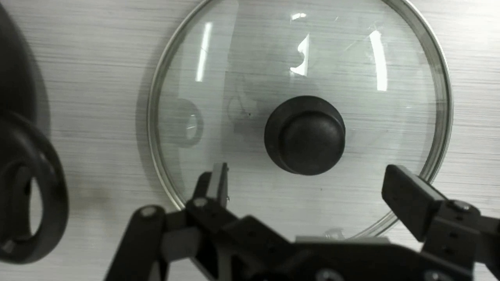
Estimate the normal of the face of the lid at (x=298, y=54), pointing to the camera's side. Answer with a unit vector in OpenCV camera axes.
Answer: [-0.01, 0.23, -0.97]
